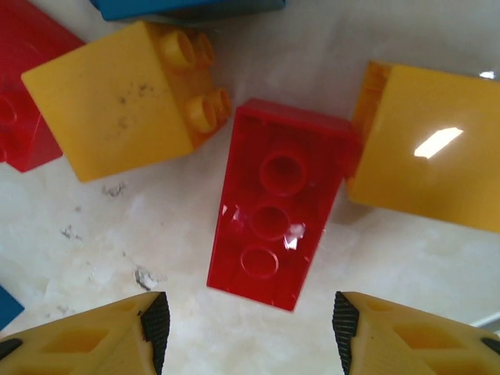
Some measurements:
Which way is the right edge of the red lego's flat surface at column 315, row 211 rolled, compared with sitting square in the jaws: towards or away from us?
Towards

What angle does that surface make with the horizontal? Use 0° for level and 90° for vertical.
2°

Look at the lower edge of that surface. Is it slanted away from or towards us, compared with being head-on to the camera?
Away

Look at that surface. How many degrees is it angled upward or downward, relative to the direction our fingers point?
1° down

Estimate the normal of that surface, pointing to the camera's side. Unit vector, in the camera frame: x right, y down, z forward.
x=-0.21, y=0.43, z=-0.88

